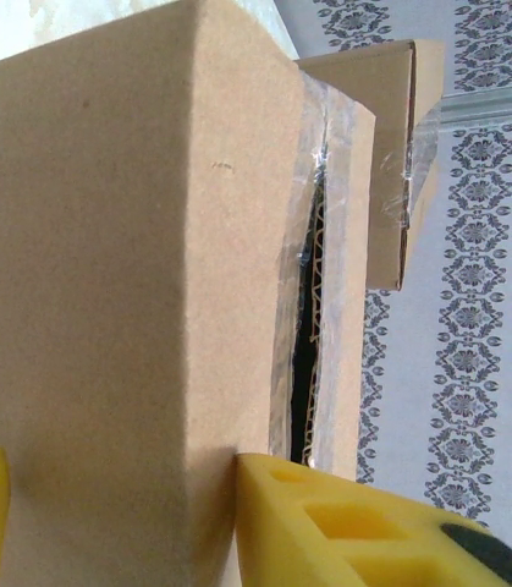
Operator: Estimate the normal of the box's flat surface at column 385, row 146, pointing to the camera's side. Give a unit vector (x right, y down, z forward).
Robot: (-0.32, 0.36, -0.88)
